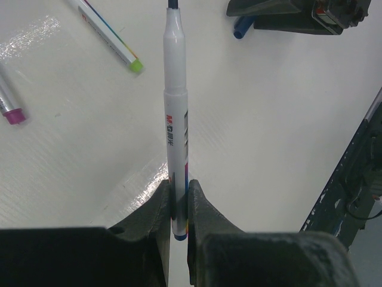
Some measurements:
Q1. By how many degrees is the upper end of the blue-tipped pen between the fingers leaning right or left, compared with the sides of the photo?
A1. 2° left

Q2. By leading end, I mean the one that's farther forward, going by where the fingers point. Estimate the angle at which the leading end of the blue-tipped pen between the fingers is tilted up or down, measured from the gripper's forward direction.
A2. 74° up

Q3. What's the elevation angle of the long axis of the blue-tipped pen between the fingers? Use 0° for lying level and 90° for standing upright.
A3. 26°

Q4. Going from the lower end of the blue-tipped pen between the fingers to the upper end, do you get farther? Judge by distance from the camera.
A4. no

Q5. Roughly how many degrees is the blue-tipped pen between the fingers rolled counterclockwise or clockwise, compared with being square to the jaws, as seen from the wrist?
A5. 0°

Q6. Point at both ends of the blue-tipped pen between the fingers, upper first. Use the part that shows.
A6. (172, 0) and (180, 240)

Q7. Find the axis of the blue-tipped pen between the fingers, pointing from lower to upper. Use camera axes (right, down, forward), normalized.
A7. x=0.00, y=-0.86, z=-0.52

